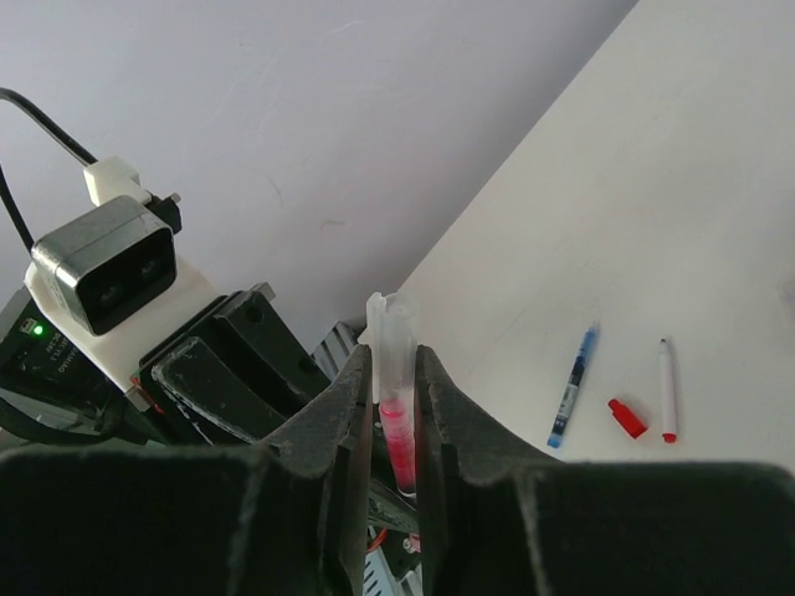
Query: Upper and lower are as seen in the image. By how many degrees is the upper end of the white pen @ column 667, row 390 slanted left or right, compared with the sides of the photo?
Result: 3° left
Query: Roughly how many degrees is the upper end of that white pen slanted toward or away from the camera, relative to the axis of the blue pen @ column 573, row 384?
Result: 7° away
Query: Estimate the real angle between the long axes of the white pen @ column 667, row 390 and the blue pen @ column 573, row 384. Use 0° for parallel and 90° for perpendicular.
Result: 17°
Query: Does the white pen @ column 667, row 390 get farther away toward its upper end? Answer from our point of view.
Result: Yes
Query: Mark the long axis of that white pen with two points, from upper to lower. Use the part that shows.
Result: column 664, row 339 and column 670, row 442
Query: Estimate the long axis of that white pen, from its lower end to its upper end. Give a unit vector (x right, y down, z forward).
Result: (0.23, -0.82, 0.52)
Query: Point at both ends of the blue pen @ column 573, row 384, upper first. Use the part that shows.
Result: column 594, row 323 and column 552, row 447
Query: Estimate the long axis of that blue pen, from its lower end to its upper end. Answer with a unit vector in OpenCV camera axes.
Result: (0.42, -0.86, 0.29)
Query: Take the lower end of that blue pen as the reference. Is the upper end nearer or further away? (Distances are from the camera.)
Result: Further away
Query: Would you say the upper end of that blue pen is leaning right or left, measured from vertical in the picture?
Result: Right
